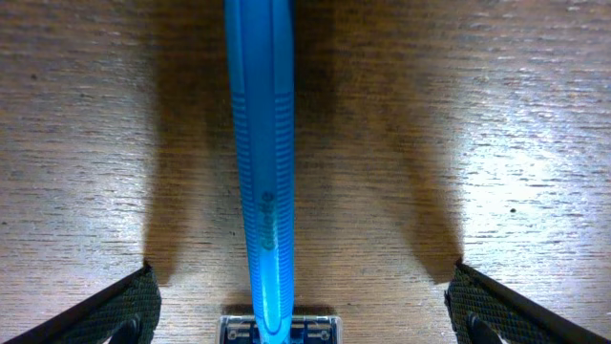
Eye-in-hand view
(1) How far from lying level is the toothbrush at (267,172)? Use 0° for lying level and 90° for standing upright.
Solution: 5 degrees
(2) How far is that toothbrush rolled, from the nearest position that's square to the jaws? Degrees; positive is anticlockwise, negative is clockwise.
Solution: 0
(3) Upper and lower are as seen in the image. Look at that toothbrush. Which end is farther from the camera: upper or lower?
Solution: The lower end
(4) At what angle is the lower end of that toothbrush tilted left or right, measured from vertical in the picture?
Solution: 4 degrees right
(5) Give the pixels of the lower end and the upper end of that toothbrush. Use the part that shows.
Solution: (279,343) and (255,0)
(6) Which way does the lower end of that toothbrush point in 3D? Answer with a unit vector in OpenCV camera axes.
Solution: [0.00, 0.86, 0.50]
